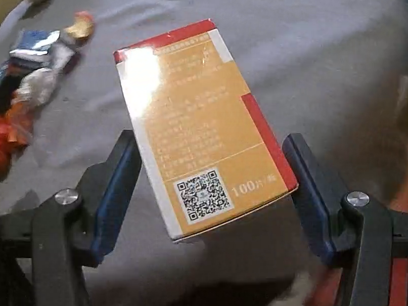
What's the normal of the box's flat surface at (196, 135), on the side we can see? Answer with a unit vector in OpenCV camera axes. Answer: [-0.11, -0.34, -0.93]
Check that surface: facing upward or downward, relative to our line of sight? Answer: up
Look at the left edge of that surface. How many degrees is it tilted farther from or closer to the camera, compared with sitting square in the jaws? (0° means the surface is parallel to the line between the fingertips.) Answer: farther by 6°
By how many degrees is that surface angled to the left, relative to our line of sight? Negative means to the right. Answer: 8
